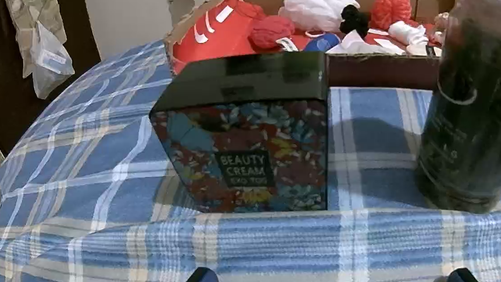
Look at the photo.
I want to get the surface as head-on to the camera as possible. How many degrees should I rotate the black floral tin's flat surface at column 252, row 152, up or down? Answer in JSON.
{"turn": "up", "degrees": 44}
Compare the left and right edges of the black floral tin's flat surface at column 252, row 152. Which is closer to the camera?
The right edge
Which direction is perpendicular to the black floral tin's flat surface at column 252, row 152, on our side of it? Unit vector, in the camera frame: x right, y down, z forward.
[-0.19, 0.65, -0.74]
